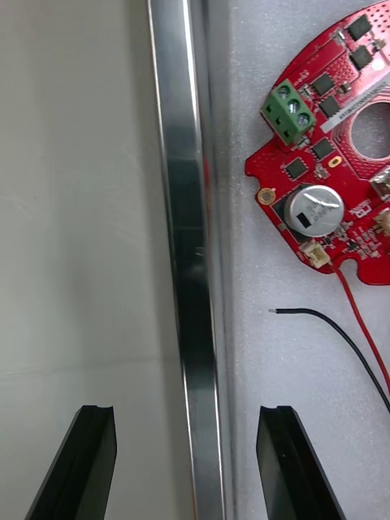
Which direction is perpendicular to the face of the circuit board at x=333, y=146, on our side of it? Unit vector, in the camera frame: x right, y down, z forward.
(-0.11, 0.19, -0.98)
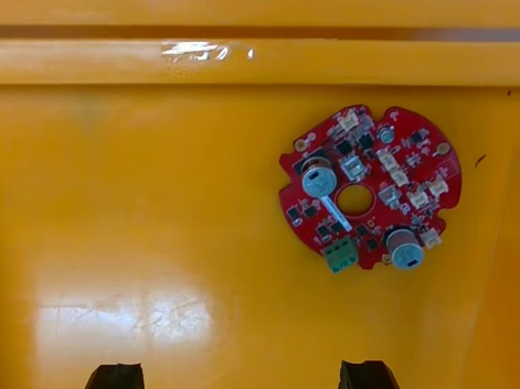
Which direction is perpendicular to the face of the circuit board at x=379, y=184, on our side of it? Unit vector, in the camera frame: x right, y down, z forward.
(-0.05, 0.46, -0.89)
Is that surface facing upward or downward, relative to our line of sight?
down
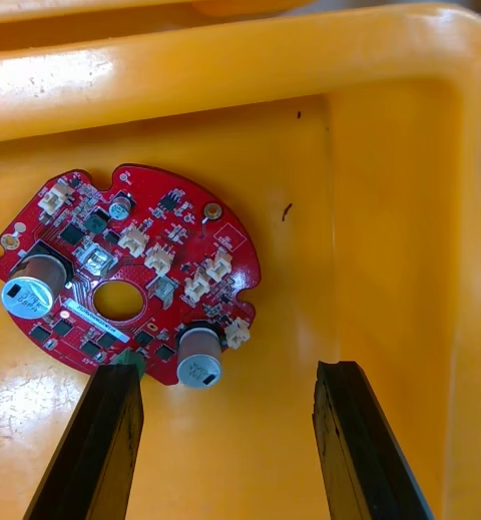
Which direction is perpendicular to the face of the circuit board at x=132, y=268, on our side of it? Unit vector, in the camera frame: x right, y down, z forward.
(0.09, 0.52, -0.85)
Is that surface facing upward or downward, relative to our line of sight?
down
